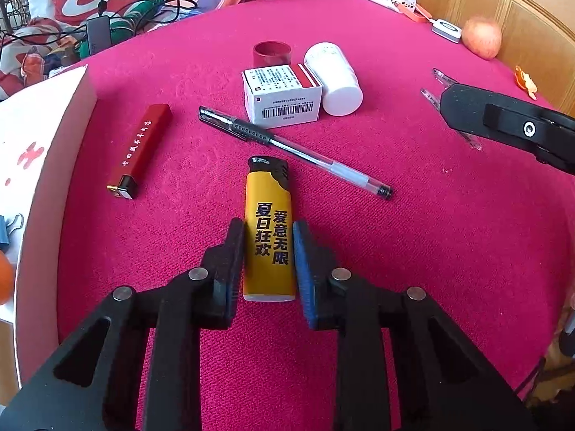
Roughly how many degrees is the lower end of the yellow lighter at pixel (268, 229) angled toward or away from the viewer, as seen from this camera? 24° toward
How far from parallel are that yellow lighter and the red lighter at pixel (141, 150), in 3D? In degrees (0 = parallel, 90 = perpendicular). 5°
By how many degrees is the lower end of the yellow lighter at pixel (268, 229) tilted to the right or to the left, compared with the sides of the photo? 1° right
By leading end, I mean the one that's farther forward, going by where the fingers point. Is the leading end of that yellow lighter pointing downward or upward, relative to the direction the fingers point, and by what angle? 38° up
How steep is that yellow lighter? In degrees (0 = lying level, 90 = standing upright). 1°
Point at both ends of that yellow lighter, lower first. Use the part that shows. (269, 302) and (267, 155)
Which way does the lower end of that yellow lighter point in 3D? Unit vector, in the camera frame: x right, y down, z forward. x=0.05, y=0.90, z=-0.43
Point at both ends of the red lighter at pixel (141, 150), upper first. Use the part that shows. (165, 102) and (120, 198)
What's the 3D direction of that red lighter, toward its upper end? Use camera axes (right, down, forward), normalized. x=0.03, y=-0.90, z=0.44
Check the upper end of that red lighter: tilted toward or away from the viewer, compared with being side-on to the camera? away
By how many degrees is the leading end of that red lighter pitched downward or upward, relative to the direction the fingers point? 38° up
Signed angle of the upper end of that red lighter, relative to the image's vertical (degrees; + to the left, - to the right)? -25
